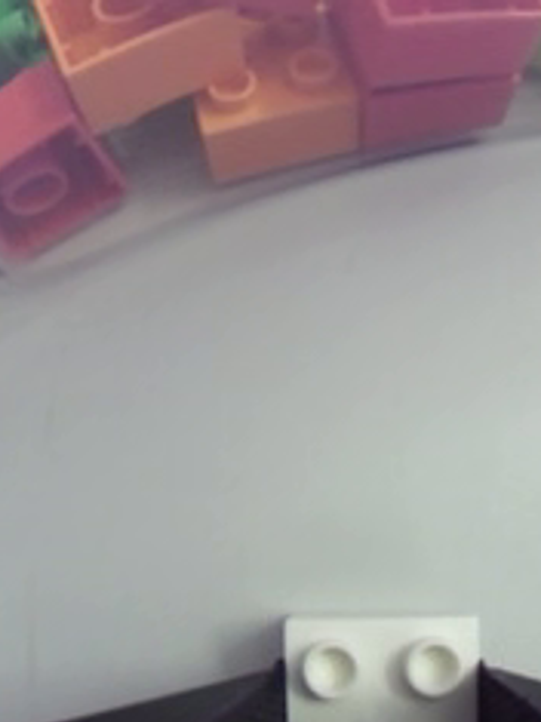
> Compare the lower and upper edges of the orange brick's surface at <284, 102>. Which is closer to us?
Upper
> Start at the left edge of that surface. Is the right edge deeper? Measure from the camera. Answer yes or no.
Yes
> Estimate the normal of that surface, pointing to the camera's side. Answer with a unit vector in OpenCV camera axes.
(0.29, 0.93, -0.24)
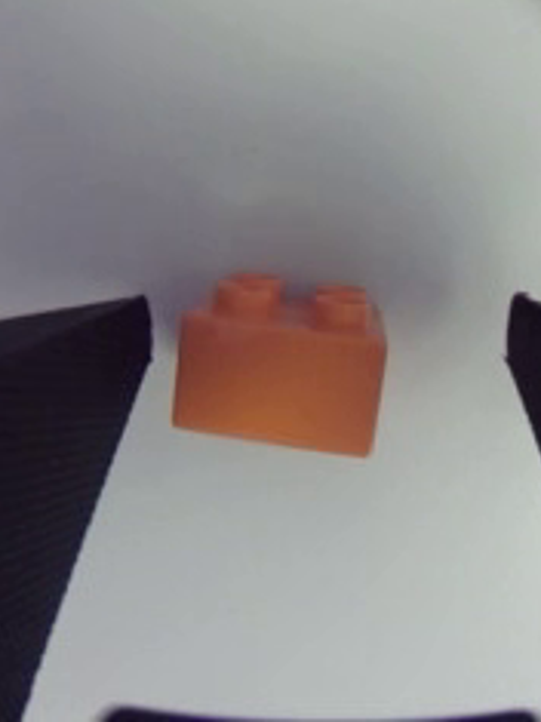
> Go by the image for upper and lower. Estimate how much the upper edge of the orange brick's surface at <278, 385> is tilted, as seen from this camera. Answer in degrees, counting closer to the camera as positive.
16
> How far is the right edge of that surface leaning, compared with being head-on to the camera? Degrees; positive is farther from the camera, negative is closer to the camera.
-7
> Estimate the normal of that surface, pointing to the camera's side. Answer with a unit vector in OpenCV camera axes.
(-0.13, 0.23, -0.96)
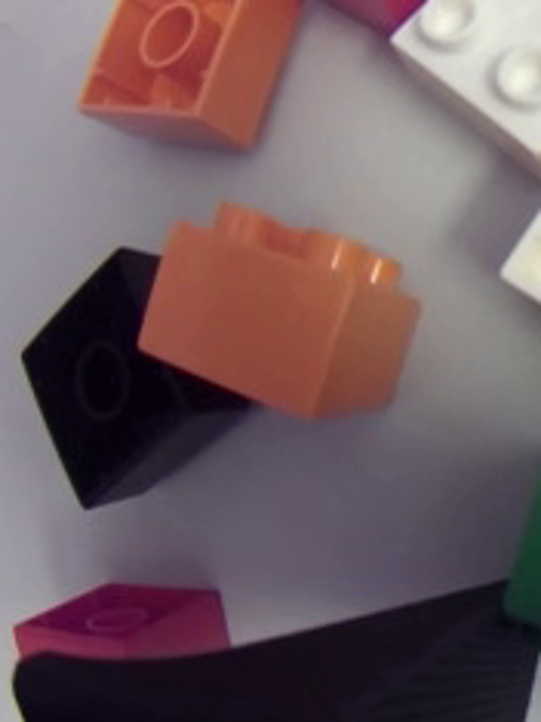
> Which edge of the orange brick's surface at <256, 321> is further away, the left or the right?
Left
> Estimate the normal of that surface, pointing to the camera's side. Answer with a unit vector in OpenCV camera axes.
(-0.47, -0.02, -0.88)
